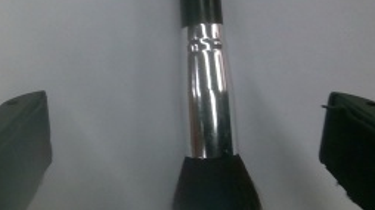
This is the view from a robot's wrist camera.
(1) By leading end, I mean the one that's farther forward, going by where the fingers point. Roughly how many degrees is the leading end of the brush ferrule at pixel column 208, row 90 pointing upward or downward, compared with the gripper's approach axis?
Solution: 69 degrees upward
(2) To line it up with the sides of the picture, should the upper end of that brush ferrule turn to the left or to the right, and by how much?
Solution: turn it 6 degrees to the right
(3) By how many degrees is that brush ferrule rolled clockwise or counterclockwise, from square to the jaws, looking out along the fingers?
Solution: 7 degrees counterclockwise
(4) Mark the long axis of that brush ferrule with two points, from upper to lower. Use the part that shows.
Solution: column 201, row 24 and column 216, row 157
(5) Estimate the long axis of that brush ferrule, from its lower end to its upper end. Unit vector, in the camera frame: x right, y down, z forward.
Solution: x=-0.11, y=-0.99, z=-0.02
